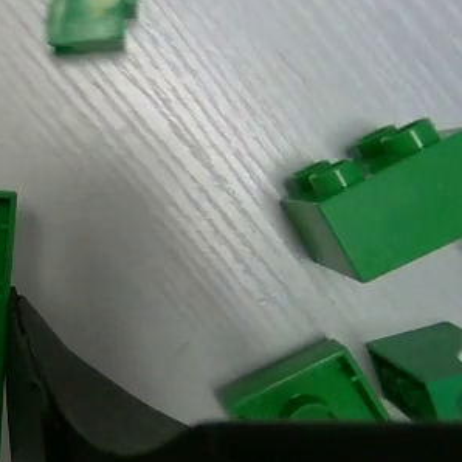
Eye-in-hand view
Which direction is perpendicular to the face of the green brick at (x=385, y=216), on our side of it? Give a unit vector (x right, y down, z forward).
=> [0.12, 0.04, -0.99]
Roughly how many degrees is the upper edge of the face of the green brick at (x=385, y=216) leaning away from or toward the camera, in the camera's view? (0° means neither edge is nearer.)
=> Toward by 1 deg
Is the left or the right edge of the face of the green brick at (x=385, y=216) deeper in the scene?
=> Right
